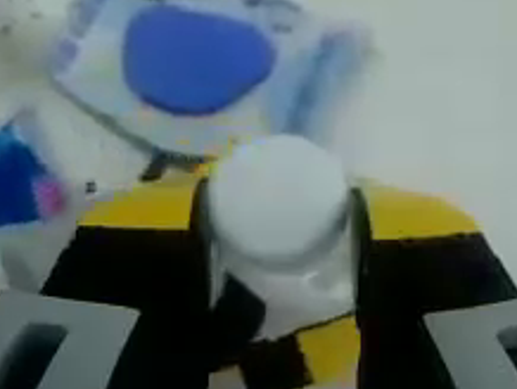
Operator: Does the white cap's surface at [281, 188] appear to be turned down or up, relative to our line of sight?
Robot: up
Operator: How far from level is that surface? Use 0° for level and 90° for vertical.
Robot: 20°
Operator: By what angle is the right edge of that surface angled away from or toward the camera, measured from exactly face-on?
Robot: toward by 4°
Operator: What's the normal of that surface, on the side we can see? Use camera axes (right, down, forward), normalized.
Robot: (-0.09, -0.53, -0.84)
